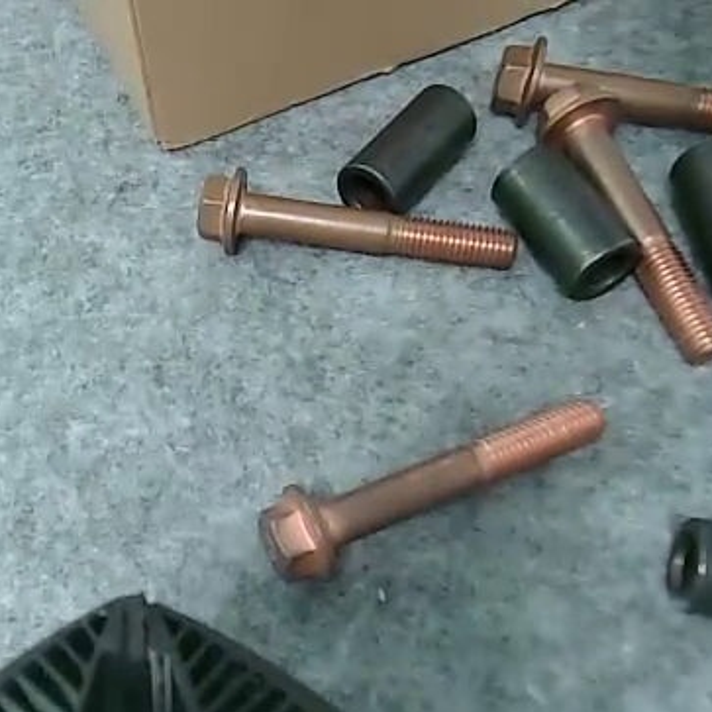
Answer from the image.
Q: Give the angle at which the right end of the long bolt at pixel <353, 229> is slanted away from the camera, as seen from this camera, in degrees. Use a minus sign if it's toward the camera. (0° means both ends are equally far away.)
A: 1
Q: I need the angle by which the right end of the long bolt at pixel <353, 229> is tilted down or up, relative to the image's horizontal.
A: 9 deg down
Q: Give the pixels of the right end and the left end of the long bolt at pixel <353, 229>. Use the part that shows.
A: <516, 253> and <198, 205>
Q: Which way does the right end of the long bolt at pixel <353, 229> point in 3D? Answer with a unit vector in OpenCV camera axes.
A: [0.98, 0.18, 0.04]
